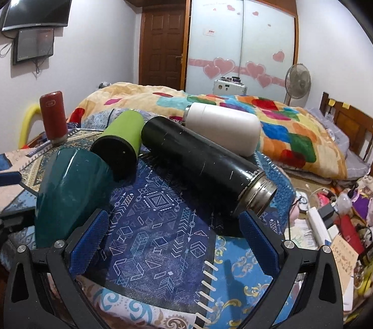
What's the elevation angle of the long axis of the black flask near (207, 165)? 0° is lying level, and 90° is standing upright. 1°
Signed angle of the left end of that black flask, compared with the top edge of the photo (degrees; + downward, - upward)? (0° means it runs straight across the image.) -34
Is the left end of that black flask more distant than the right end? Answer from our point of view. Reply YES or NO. YES
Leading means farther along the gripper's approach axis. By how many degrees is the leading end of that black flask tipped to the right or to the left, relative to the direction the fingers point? left by 38°
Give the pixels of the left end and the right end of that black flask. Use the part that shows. (144, 125) and (267, 207)
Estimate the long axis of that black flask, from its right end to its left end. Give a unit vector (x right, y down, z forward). [-0.64, -0.47, 0.61]
